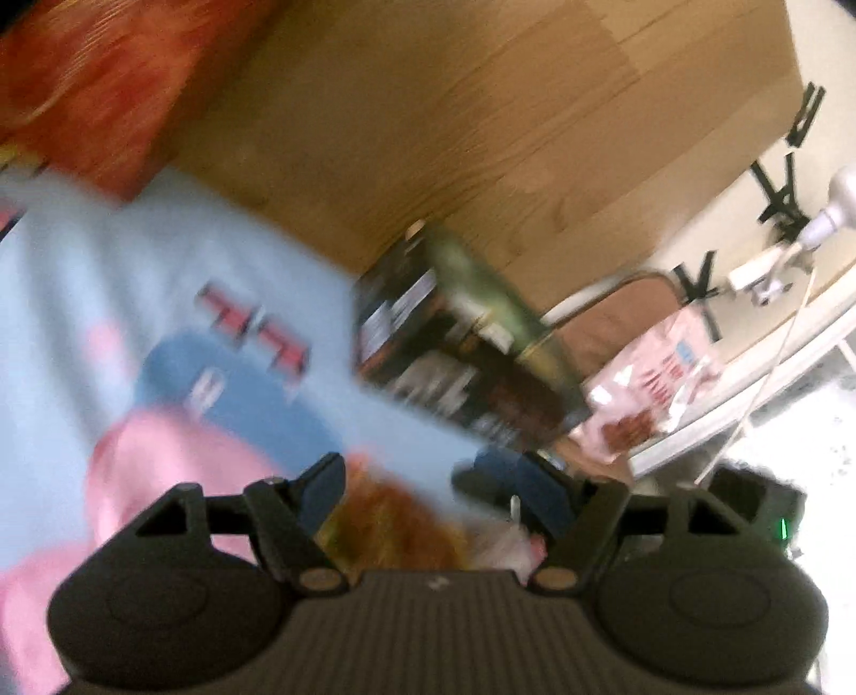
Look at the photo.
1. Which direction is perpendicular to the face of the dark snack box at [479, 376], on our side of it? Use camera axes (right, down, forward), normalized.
(0.13, 0.67, -0.73)
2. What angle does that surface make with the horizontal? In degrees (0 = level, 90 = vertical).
88 degrees.
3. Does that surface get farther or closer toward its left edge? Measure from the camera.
Closer.
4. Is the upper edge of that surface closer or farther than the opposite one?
Closer.
